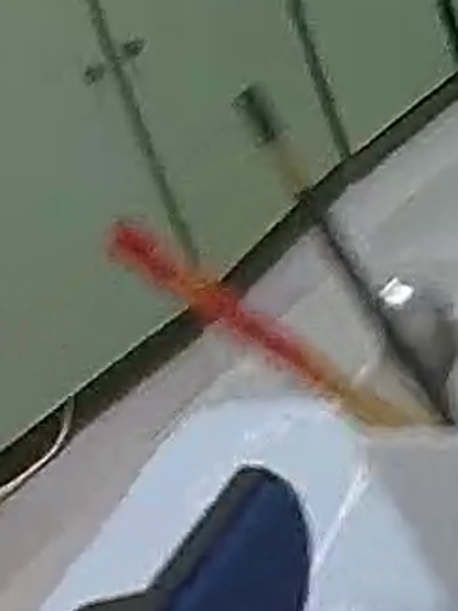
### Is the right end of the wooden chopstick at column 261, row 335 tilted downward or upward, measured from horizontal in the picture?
downward

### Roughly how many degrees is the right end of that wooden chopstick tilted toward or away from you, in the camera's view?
18° away from me

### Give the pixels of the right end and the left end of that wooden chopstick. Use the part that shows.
column 415, row 436 and column 113, row 228

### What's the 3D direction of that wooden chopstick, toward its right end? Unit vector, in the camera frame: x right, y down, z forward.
x=0.80, y=0.54, z=0.26

